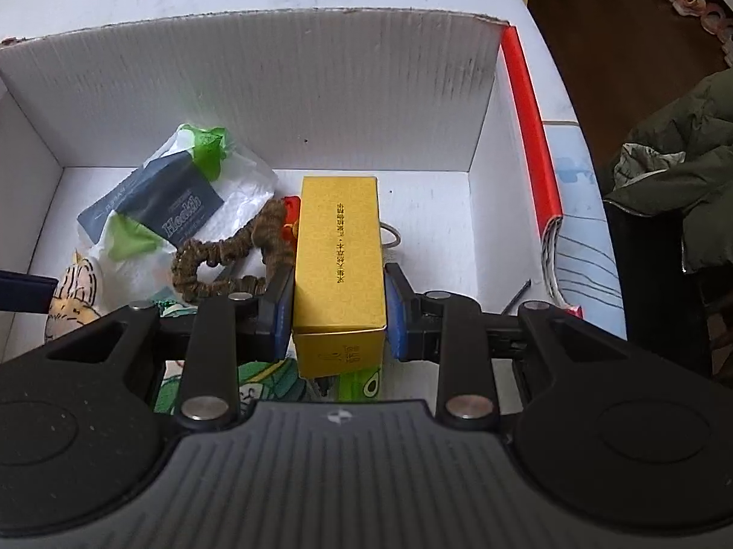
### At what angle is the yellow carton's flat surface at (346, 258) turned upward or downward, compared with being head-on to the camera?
35° up.

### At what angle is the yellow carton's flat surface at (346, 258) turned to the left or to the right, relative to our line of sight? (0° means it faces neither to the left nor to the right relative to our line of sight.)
1° right.

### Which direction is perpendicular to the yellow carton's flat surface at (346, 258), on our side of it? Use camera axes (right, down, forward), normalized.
(0.05, -0.55, -0.83)

